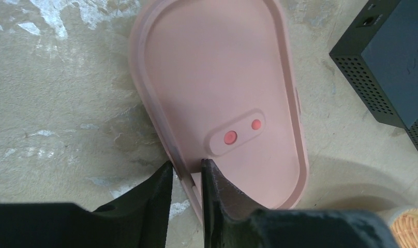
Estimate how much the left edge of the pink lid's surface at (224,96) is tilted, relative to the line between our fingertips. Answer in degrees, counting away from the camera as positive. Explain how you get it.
Normal (right, down, forward): x=0.39, y=0.25, z=-0.89
Line between the fingertips: x=1.00, y=0.01, z=0.04
Result: -21

